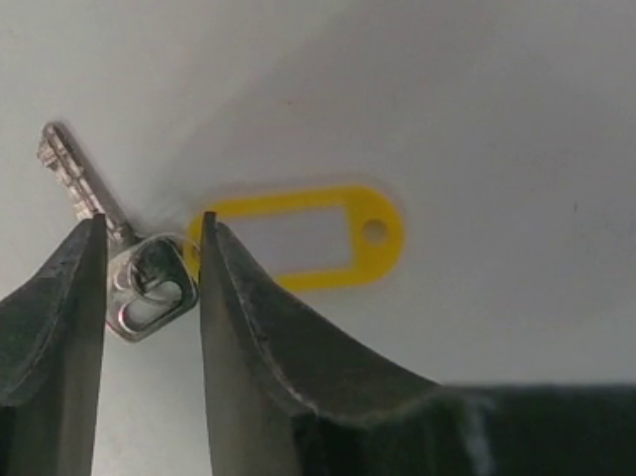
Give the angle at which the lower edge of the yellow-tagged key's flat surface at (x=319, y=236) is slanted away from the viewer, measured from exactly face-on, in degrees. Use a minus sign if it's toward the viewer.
8
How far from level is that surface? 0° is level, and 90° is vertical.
0°
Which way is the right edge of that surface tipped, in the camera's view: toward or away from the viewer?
away
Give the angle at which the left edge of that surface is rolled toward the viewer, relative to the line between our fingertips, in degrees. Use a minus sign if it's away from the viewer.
-4
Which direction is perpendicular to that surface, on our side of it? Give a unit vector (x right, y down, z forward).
[0.15, 0.14, -0.98]
